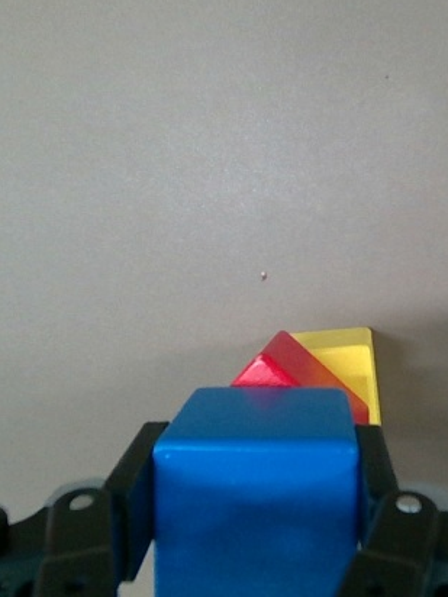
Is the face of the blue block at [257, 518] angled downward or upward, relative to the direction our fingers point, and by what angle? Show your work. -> Normal (right, down, forward): (-0.14, 0.10, -0.98)
Fingers: (0.13, -0.20, 0.97)
Result: 6 deg upward
